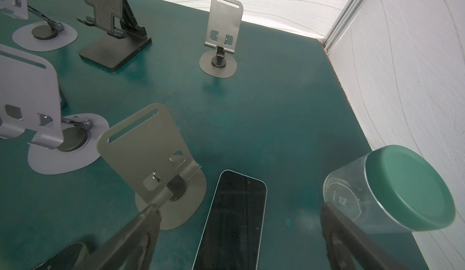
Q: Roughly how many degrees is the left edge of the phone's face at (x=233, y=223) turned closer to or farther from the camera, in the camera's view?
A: 11 degrees closer to the camera
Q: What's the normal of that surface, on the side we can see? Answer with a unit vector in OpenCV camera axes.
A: x=0.19, y=-0.49, z=-0.85
